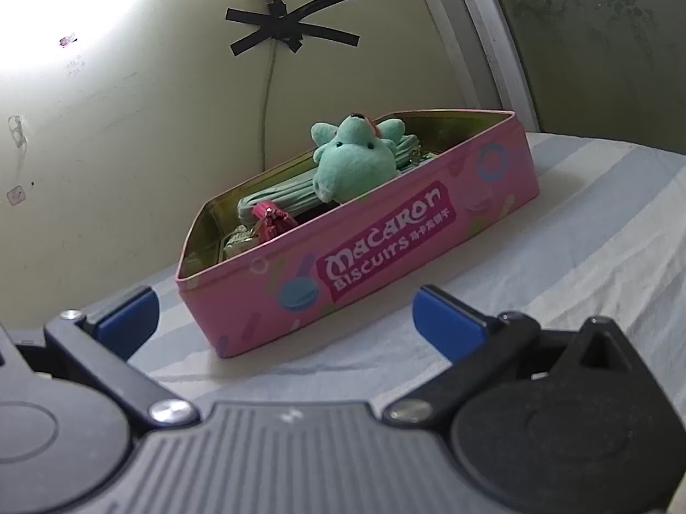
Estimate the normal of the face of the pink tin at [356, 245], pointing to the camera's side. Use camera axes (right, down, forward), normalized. x=0.25, y=0.33, z=-0.91
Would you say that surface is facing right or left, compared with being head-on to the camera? right
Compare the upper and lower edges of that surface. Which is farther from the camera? lower
